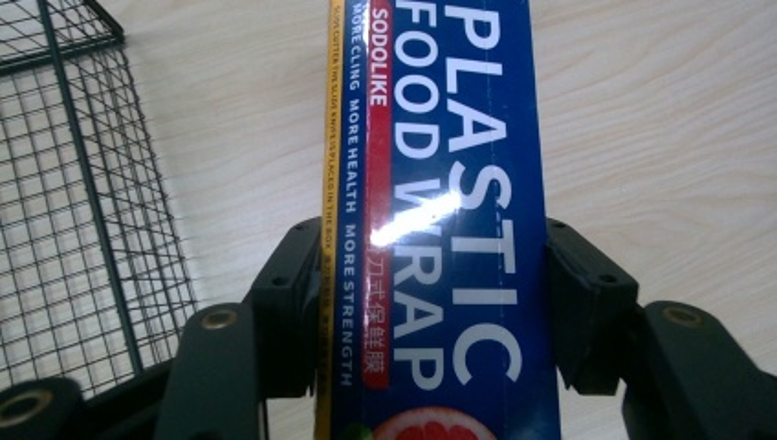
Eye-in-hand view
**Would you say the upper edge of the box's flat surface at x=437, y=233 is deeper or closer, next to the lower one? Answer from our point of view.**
deeper

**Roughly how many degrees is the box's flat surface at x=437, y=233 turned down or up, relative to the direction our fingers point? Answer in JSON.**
{"direction": "up", "degrees": 32}

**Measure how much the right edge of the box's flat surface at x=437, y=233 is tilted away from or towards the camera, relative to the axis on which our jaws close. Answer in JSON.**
{"direction": "away", "degrees": 6}

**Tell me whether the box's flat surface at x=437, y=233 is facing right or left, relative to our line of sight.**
right

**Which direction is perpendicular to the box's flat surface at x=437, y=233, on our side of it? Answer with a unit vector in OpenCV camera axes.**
[0.11, -0.25, -0.96]

